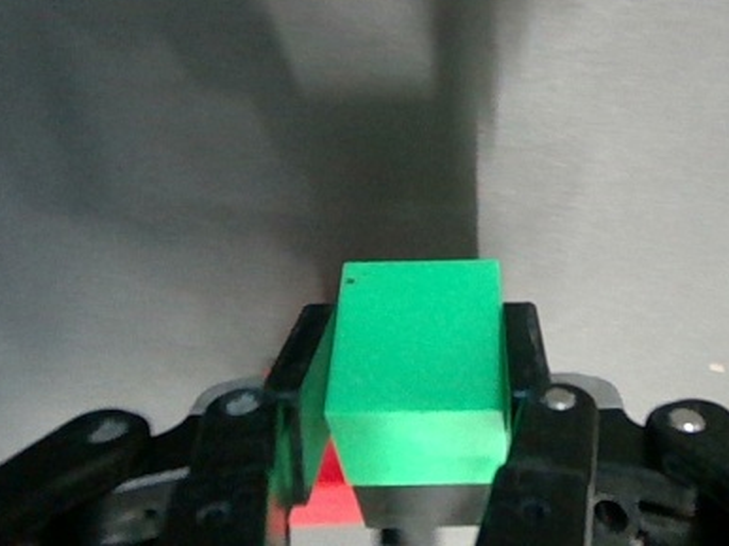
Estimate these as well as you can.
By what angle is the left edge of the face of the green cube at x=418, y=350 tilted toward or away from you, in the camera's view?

6° away

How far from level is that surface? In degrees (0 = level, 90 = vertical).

89°

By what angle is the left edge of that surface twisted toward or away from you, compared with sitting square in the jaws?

1° away

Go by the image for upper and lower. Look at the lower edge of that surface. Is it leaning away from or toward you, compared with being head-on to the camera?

Toward

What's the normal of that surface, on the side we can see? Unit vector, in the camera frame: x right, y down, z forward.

[-0.13, -0.62, -0.77]

